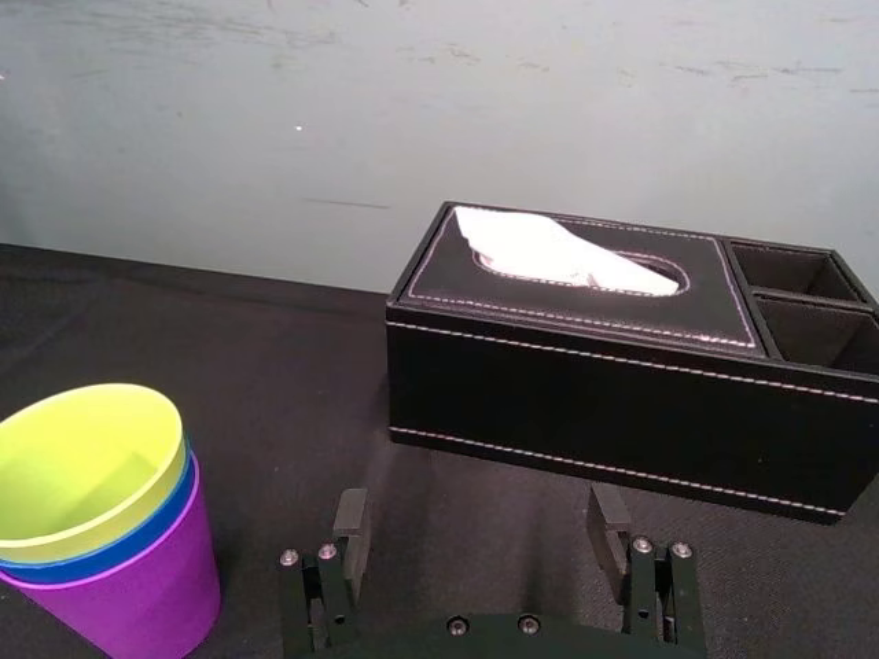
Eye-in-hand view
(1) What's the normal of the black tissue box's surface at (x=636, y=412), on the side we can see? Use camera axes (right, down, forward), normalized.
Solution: x=-0.23, y=0.58, z=-0.78
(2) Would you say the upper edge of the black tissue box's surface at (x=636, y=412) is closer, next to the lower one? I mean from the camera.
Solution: Yes.
